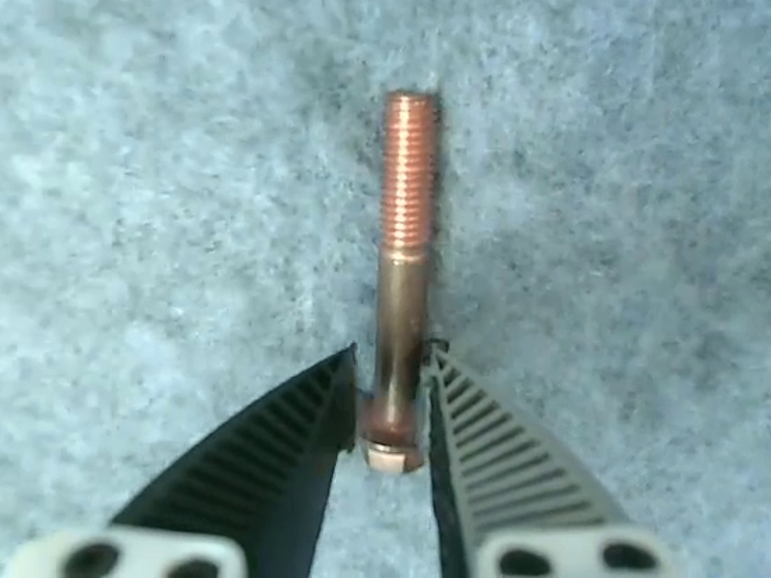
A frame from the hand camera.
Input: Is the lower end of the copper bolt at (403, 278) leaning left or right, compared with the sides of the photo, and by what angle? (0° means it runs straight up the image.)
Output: Left by 4°
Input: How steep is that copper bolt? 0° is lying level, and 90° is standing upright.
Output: 9°
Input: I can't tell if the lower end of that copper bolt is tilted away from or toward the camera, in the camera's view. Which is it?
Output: Away
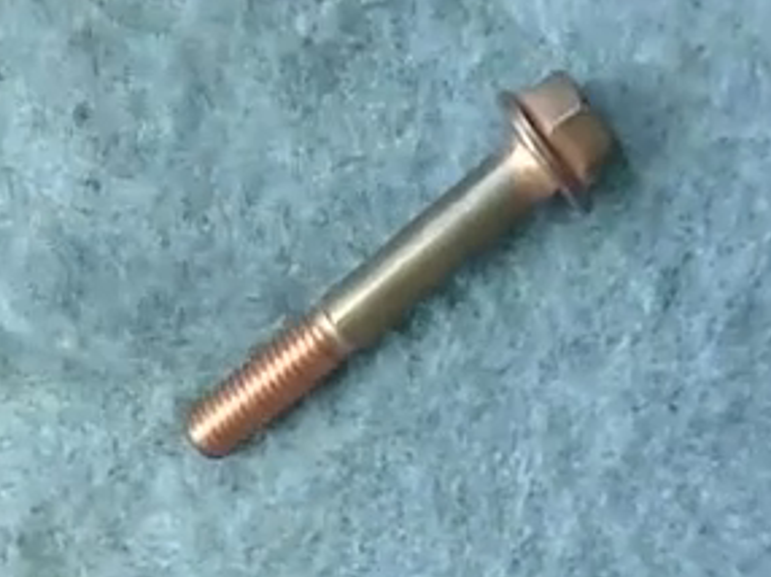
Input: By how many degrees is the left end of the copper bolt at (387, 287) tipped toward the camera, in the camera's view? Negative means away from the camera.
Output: -11
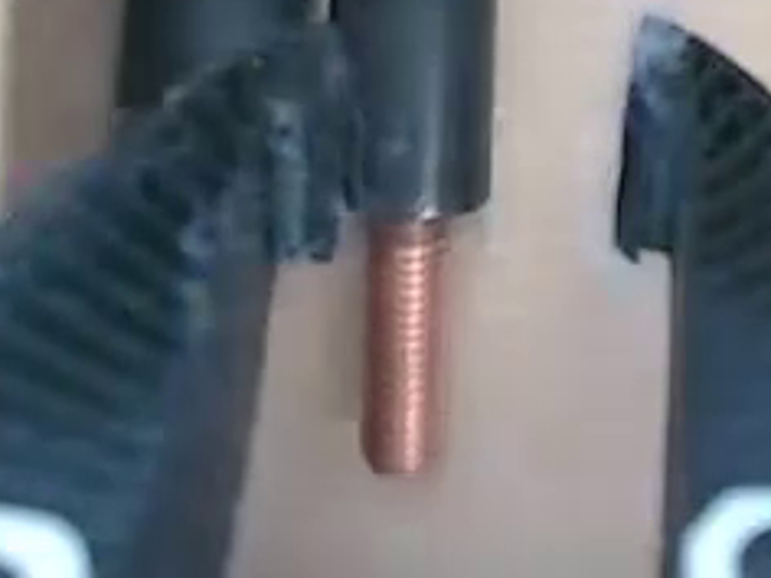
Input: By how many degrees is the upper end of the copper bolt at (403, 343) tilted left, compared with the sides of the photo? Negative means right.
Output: 0
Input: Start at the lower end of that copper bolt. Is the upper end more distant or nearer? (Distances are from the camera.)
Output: Nearer
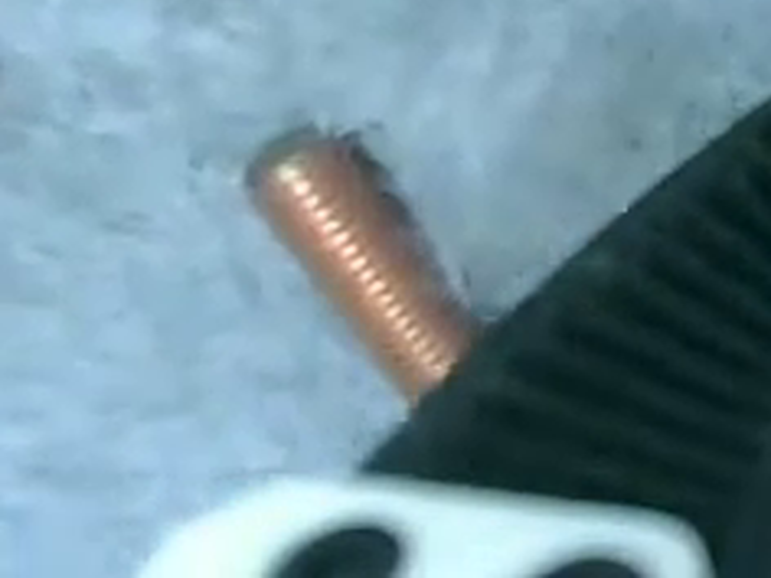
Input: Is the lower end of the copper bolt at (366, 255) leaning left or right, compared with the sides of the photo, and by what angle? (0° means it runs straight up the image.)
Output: Right by 35°
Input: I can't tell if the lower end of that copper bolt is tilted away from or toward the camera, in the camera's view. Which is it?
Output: Away
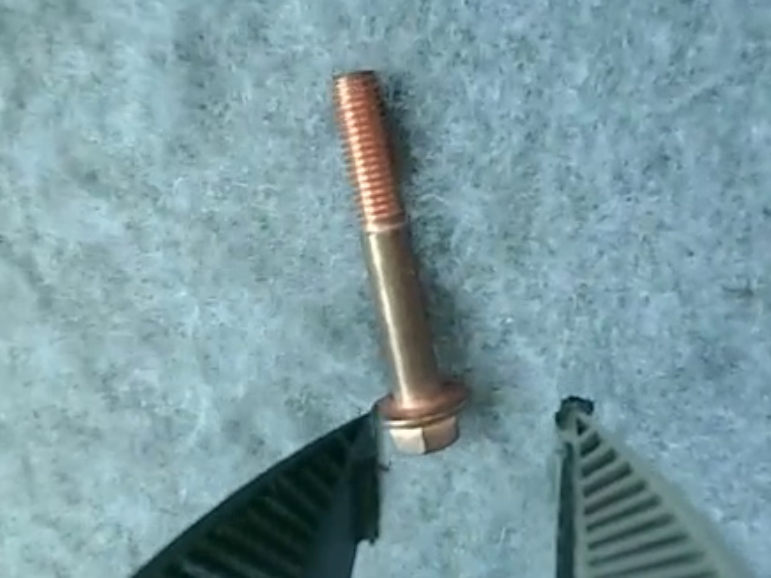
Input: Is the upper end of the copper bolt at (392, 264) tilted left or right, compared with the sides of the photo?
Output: Left
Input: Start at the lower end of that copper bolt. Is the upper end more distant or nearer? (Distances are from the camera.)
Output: Nearer
